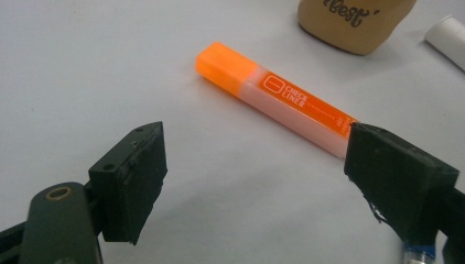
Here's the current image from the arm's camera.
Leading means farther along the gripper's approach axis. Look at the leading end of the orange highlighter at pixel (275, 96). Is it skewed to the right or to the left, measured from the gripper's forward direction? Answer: Left.
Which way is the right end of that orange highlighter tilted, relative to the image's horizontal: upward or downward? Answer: Down.
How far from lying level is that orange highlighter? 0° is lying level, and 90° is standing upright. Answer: 2°.
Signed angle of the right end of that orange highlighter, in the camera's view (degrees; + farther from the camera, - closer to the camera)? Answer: -7
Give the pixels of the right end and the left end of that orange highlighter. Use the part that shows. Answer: (354, 144) and (200, 52)
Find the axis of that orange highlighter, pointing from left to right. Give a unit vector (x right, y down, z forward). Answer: [0.82, 0.54, -0.19]
